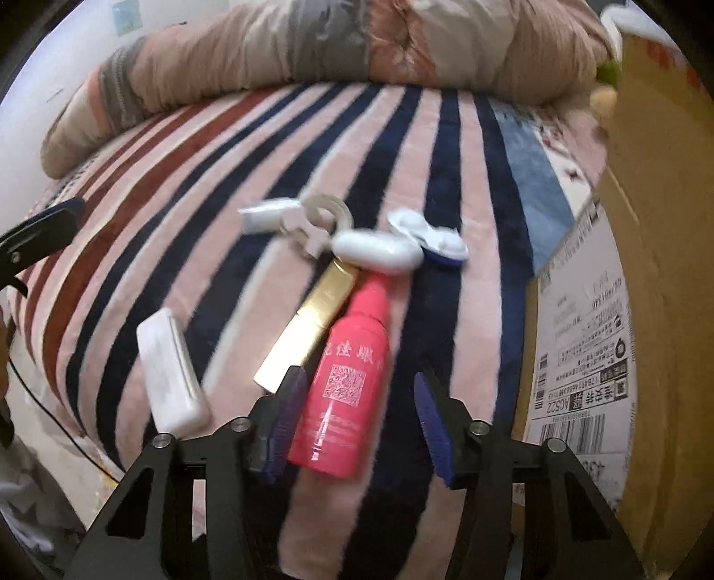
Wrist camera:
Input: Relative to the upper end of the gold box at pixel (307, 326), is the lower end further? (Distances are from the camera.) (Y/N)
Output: N
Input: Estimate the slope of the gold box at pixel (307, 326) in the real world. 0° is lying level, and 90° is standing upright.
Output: 0 degrees.
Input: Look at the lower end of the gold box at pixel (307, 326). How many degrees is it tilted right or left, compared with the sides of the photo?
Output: Left by 37 degrees.
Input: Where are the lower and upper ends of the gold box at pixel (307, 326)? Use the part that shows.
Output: (262, 387) and (353, 266)
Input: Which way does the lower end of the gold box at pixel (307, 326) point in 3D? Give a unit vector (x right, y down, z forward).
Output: [-0.52, 0.72, -0.45]
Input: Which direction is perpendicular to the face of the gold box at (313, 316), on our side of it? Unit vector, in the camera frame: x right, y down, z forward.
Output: [0.03, -0.52, -0.85]
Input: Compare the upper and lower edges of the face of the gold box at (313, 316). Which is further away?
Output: Upper.
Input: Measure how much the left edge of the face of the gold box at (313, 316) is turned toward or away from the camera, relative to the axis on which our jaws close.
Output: Toward by 2 degrees.
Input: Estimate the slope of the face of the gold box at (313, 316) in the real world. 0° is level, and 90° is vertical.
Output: 3 degrees.
